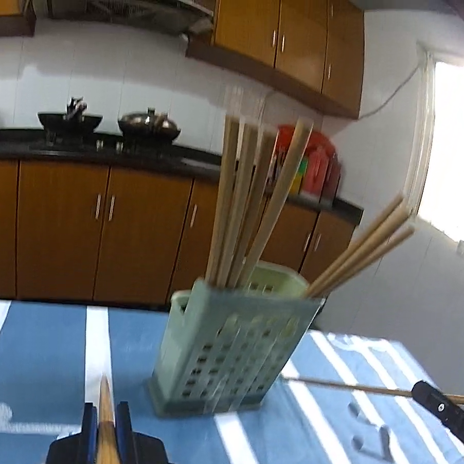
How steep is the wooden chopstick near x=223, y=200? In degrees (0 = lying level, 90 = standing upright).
65°.
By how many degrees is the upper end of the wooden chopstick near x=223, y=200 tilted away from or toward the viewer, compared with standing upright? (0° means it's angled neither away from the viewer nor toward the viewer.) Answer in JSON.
{"direction": "toward", "degrees": 25}
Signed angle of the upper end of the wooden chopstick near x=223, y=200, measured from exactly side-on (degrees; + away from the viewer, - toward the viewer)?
-35
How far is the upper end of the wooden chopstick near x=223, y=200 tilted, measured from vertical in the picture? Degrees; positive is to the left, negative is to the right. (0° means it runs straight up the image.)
-8
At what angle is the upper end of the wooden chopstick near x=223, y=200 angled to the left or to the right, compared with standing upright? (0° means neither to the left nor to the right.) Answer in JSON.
{"direction": "left", "degrees": 6}
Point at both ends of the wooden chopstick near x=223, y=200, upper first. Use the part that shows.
x=233, y=115 and x=209, y=284
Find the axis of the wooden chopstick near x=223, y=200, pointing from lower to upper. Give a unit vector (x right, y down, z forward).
(0.18, -0.77, -0.61)
